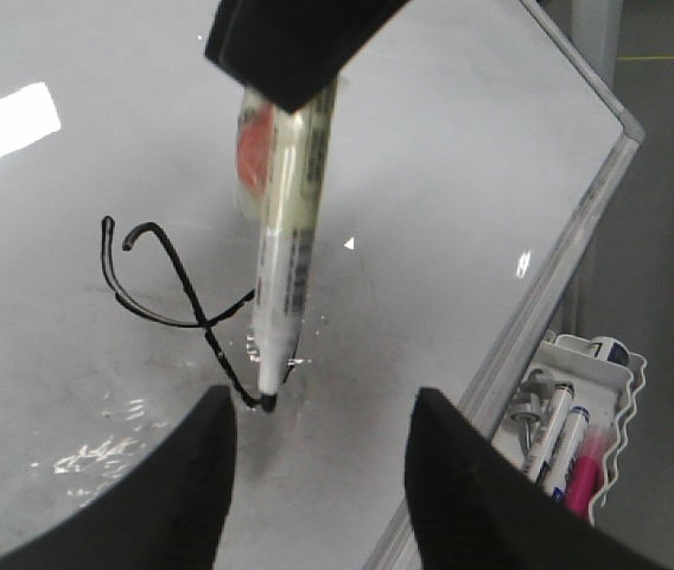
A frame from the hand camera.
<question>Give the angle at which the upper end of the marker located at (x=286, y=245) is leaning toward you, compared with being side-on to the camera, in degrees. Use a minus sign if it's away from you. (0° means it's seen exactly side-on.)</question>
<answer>18</answer>
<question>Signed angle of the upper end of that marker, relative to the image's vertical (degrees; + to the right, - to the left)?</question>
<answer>7</answer>
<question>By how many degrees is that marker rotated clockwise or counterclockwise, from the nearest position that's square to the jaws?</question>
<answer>Clockwise by 5 degrees.</answer>
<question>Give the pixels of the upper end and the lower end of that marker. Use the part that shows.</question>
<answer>(x=306, y=77) and (x=266, y=410)</answer>
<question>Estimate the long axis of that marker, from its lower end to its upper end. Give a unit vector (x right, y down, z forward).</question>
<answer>x=0.14, y=-0.93, z=-0.34</answer>
